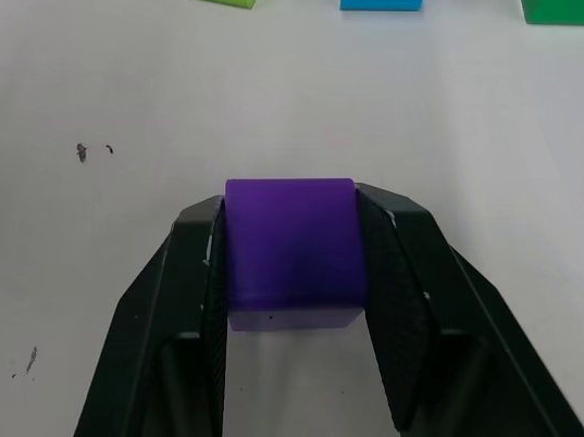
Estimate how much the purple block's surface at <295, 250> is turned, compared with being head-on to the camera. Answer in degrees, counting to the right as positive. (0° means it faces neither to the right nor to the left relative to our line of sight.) 5
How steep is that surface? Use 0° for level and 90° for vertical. 7 degrees
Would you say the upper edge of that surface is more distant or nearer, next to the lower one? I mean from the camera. more distant
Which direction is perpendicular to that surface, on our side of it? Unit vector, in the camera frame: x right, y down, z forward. x=0.08, y=-0.35, z=-0.93
